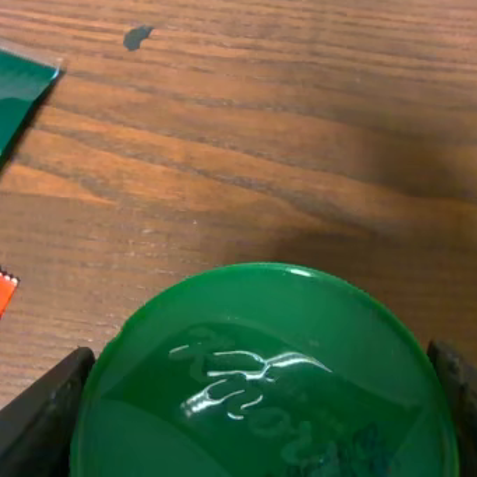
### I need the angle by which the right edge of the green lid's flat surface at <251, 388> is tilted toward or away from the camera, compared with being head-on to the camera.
Toward by 1 deg.

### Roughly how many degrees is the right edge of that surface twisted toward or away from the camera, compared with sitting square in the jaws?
Toward by 1 deg.

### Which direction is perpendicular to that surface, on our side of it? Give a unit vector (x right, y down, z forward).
(-0.05, -0.38, -0.92)

